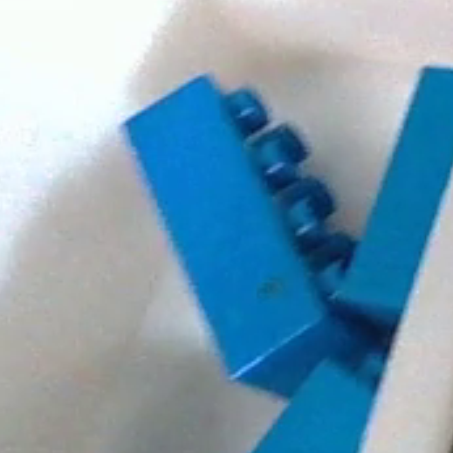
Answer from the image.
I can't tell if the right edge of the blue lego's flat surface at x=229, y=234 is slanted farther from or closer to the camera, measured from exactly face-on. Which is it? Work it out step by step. Normal (right, down, forward): [-0.53, -0.39, -0.75]
Result: closer to the camera
